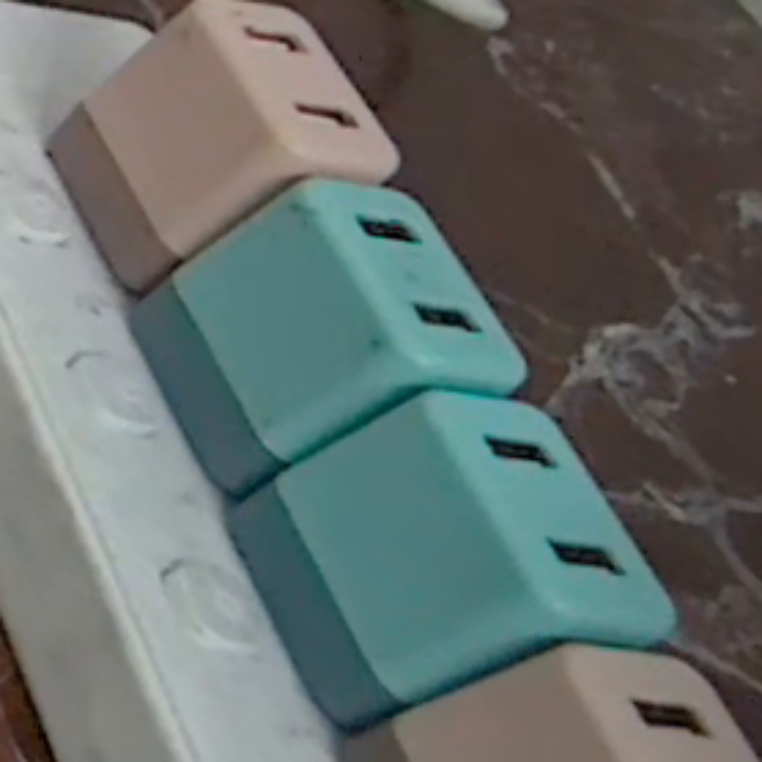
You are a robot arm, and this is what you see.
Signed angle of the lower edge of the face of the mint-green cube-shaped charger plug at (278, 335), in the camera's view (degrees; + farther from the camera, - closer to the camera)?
-7

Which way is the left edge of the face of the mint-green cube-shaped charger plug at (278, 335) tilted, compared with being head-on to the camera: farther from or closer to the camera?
farther

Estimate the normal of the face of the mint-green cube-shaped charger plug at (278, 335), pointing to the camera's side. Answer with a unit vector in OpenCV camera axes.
[-0.64, -0.09, -0.76]

